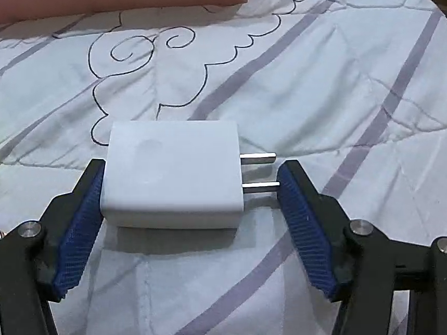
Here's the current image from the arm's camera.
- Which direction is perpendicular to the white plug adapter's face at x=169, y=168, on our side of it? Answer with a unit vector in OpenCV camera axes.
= [0.06, -0.42, -0.90]
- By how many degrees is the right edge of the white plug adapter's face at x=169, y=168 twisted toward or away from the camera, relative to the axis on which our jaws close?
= Toward by 2 deg
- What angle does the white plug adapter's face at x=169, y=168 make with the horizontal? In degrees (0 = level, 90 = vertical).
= 7 deg
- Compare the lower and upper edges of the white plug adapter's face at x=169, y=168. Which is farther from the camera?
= Upper
